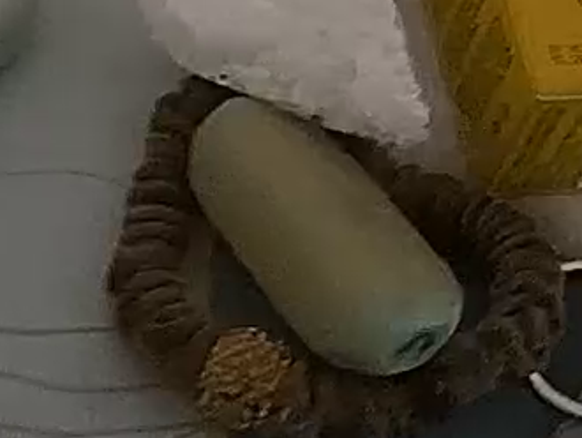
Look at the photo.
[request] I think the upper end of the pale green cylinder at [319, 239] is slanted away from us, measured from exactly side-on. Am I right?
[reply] yes
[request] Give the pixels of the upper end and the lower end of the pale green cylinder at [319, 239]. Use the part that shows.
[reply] [207, 112] and [431, 364]
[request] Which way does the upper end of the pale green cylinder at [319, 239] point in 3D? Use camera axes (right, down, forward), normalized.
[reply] (-0.61, -0.69, 0.39)
